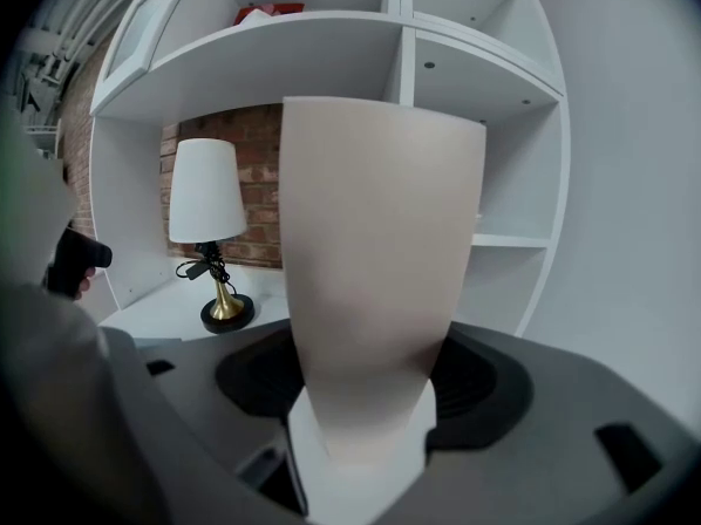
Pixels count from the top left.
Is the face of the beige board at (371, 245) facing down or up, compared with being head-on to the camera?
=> Down
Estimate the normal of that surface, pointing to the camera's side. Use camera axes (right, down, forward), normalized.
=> (-0.03, 0.40, -0.92)
